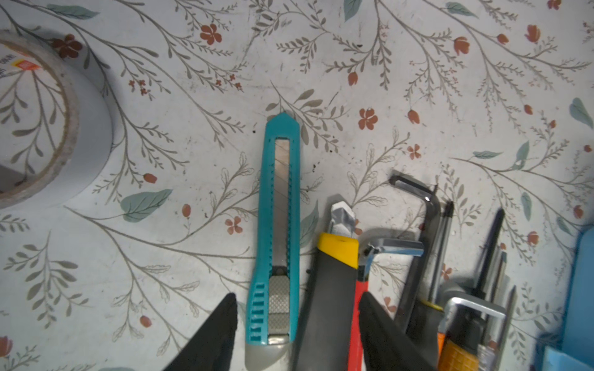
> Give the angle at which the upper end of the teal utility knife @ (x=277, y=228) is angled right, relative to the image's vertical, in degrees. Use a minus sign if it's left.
3
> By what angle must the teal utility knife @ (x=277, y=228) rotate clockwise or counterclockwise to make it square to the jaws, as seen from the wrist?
Turn it counterclockwise by 4°.
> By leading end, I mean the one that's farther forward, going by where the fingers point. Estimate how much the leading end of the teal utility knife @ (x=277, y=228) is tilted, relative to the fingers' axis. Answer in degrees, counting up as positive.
60
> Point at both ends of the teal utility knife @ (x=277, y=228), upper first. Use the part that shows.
(x=283, y=113) and (x=270, y=370)
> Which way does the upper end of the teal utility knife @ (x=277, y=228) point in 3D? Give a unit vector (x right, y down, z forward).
x=0.05, y=-1.00, z=0.07
